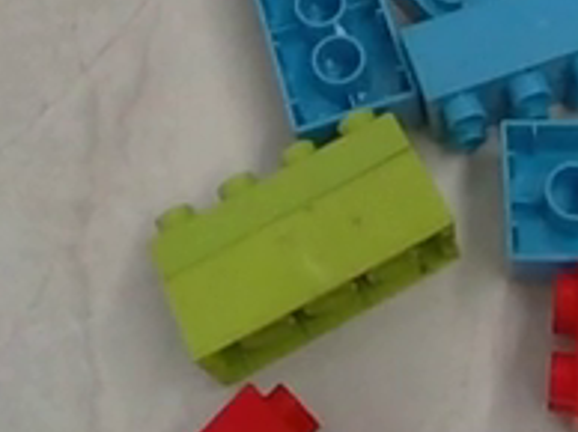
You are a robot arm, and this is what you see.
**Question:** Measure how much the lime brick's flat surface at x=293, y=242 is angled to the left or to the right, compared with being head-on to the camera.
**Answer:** Left by 9 degrees

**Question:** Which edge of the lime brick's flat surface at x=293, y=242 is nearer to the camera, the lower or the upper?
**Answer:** Lower

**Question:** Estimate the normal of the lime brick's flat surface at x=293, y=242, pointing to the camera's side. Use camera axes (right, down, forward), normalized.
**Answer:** x=-0.15, y=-0.26, z=-0.95

